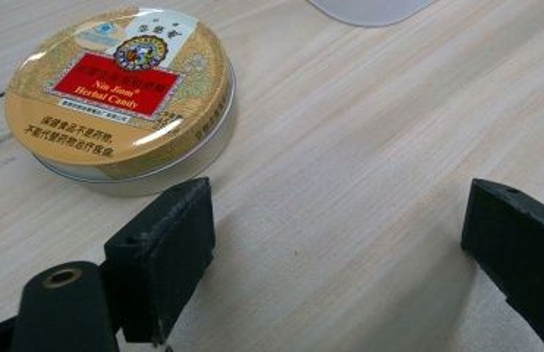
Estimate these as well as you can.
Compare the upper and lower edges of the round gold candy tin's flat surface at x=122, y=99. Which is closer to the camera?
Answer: Lower.
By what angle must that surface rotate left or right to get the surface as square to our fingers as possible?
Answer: Turn it 1 degree left.
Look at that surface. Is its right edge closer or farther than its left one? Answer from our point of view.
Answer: Closer.
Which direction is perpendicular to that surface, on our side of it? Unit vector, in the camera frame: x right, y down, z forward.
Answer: x=-0.09, y=-0.46, z=-0.88
